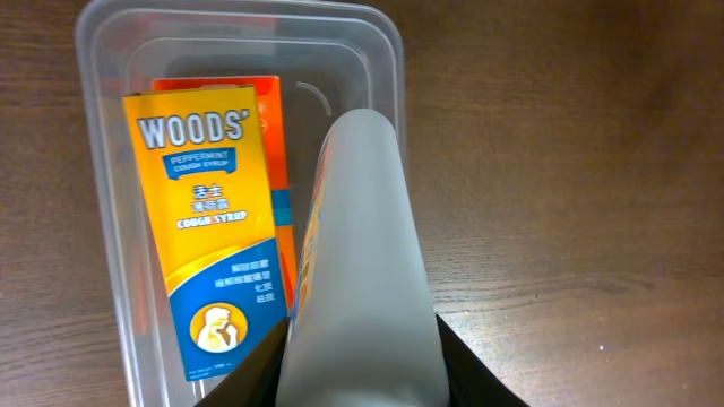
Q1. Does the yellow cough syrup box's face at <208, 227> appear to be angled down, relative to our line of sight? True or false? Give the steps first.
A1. Normal (right, down, forward): [0.25, 0.17, -0.95]
Result: true

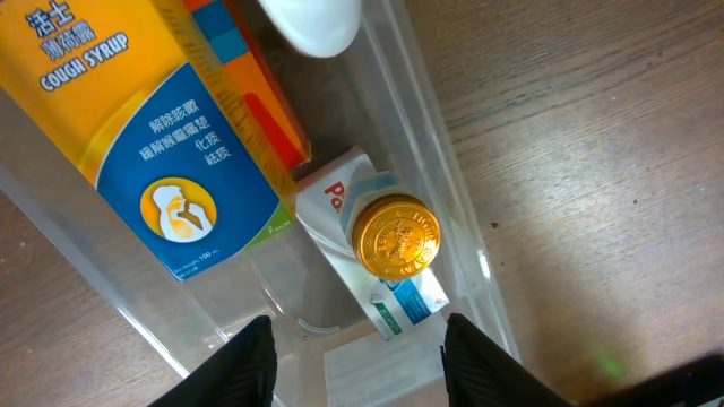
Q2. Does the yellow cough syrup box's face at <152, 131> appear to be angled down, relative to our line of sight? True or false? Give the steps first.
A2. Normal (right, down, forward): [0.17, 0.40, -0.90]
Result: true

